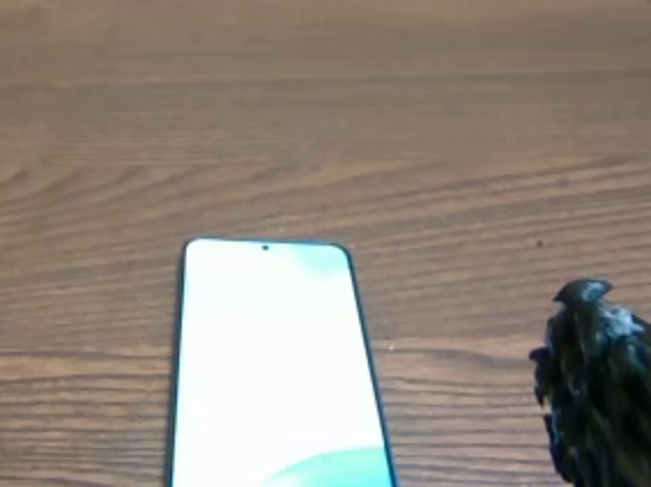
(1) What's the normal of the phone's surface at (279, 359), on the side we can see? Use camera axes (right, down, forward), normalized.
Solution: [0.13, -0.73, -0.67]
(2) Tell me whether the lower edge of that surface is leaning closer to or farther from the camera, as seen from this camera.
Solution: Closer to the camera
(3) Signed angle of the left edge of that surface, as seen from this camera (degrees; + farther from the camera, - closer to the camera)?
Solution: -8
